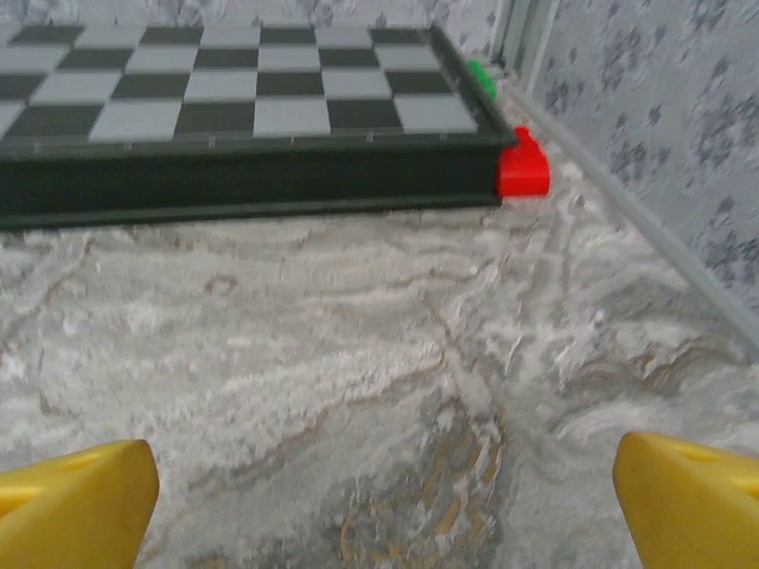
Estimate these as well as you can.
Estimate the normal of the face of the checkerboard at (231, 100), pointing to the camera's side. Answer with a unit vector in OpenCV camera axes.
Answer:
x=0.06, y=-0.68, z=-0.73
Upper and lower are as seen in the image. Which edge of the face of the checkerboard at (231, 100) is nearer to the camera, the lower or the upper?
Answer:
lower
